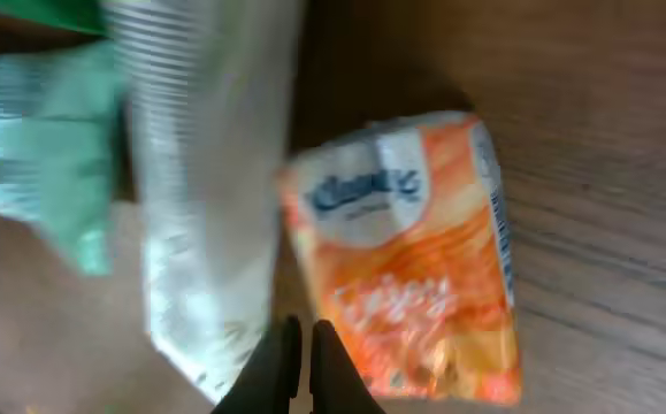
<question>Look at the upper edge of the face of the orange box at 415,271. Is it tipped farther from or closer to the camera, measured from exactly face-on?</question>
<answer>closer</answer>
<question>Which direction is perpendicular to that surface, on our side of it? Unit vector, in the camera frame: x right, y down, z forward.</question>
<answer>(-0.17, 0.23, -0.96)</answer>
